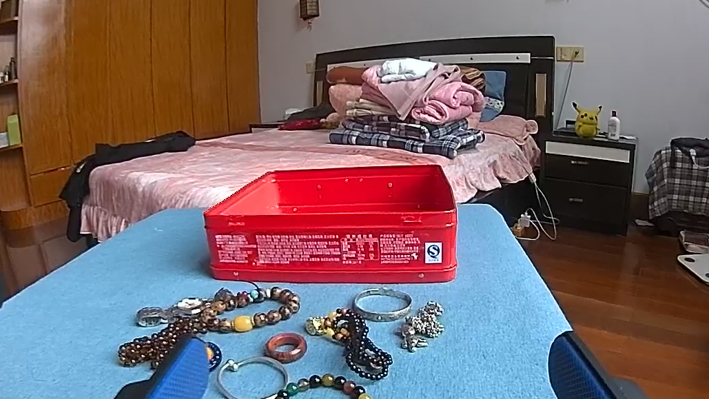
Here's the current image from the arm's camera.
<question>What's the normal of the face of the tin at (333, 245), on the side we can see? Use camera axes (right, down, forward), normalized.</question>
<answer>[-0.13, 0.22, -0.97]</answer>
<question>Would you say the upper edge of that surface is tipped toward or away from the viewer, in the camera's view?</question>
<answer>toward</answer>
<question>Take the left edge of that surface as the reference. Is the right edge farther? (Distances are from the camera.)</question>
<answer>no</answer>
